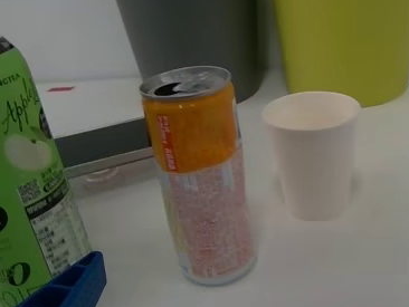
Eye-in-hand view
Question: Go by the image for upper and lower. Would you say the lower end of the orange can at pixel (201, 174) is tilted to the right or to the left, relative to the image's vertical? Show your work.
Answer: Ends: lower (220, 285); upper (184, 67)
Result: To the right.

